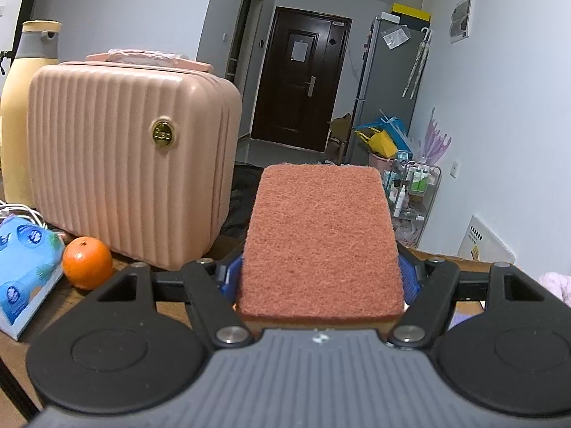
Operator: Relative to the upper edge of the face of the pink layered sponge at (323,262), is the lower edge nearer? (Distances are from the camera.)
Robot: yes
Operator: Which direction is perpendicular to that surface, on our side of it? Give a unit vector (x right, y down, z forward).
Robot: x=-0.05, y=-0.68, z=-0.73
